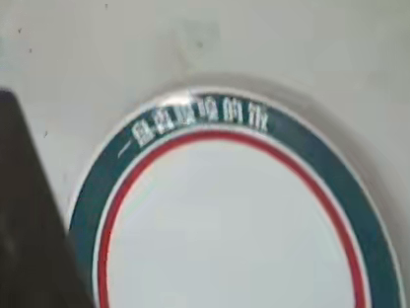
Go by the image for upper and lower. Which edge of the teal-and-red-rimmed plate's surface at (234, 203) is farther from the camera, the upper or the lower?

upper

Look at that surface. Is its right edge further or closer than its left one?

closer

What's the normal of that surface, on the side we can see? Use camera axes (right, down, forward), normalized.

[-0.32, -0.40, -0.86]

